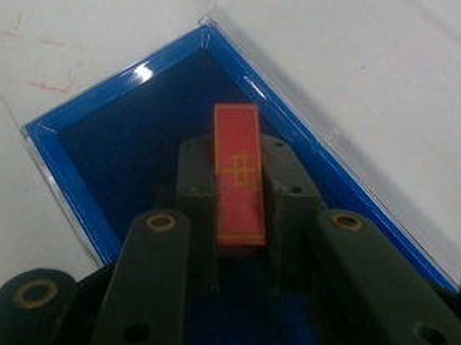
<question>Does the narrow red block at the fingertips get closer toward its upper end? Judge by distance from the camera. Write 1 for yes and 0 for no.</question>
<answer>0</answer>
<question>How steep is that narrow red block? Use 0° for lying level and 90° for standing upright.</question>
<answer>0 deg</answer>
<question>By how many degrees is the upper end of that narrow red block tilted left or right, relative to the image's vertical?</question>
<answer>4 deg left</answer>
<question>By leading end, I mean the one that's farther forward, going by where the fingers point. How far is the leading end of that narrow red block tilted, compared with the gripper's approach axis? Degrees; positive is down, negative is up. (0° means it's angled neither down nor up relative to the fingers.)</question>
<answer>-50</answer>
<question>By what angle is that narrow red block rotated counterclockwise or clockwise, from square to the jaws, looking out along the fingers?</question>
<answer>2 deg counterclockwise</answer>
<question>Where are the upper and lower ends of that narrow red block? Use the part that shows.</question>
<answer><233, 103> and <244, 255></answer>
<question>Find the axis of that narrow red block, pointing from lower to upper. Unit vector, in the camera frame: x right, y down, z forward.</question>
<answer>(-0.06, -0.95, 0.30)</answer>
